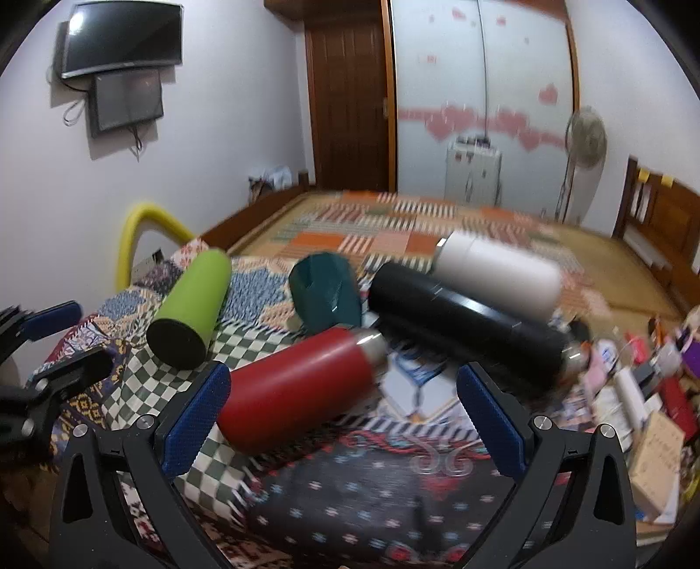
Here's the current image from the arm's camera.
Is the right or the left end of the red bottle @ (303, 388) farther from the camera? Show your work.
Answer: Ends: left (222, 434); right (382, 337)
Axis, right to left (right, down, forward): [-0.78, 0.39, -0.49]
Result: right
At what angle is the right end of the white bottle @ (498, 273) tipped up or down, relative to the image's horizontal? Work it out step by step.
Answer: Ends: right (559, 300); left (435, 250)
Result: 22° down
